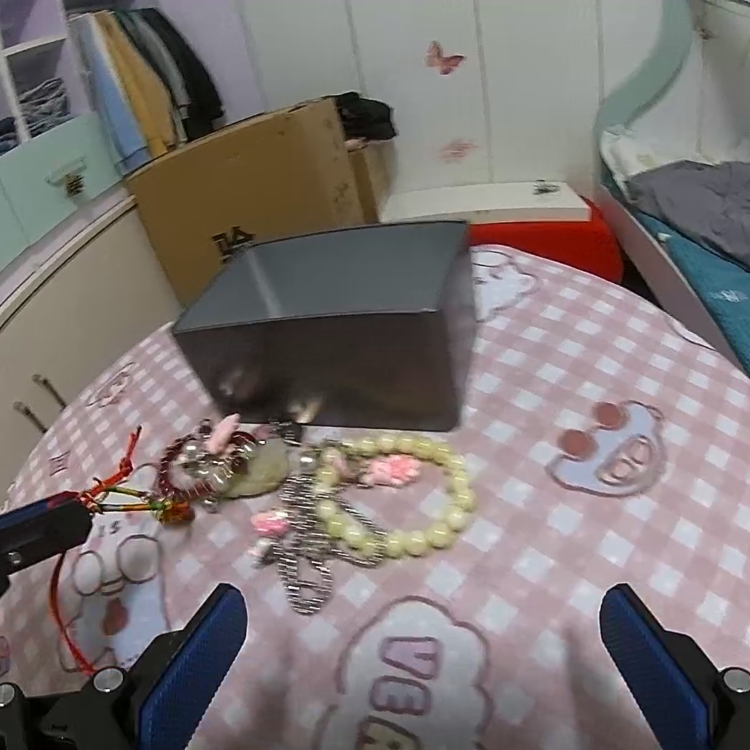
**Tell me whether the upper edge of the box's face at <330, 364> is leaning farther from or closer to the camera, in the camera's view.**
Closer to the camera

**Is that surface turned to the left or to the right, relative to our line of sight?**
To the left

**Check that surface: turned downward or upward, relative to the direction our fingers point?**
Downward

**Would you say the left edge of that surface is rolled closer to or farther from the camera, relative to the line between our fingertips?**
Farther from the camera

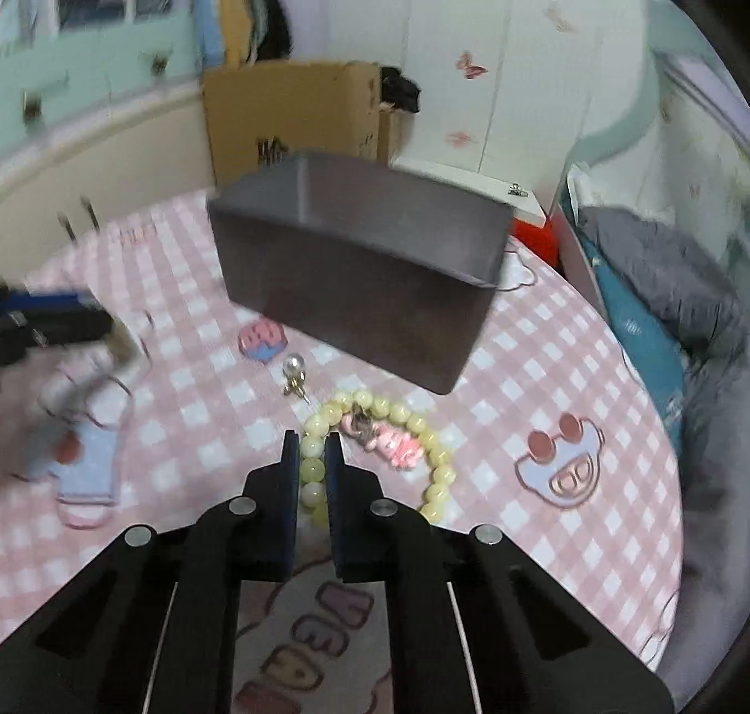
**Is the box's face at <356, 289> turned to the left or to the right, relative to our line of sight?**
To the left

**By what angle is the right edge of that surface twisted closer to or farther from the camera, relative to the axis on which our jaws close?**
32° closer to the camera

